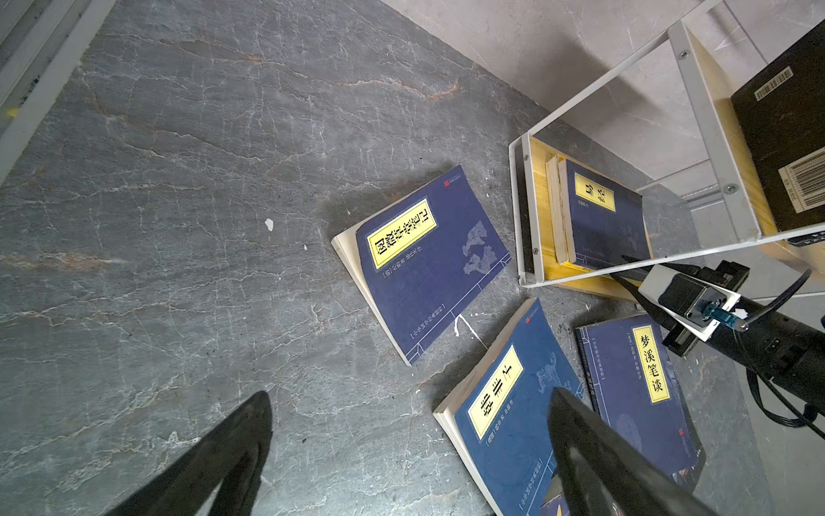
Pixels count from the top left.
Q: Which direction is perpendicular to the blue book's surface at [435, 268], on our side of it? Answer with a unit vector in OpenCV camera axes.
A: [0.56, -0.17, -0.81]
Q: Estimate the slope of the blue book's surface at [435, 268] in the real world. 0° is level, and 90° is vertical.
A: 7 degrees
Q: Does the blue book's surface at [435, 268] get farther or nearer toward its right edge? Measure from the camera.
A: farther
